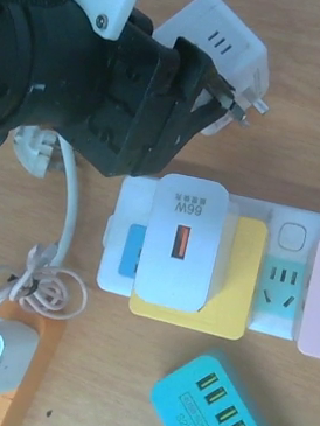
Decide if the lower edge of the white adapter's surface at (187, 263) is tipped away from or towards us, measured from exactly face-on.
Towards.
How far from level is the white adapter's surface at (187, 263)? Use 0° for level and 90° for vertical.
5 degrees.
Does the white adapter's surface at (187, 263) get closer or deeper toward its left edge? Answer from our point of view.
Deeper.
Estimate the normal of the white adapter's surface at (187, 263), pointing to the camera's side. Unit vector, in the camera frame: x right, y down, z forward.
(-0.24, -0.27, -0.93)
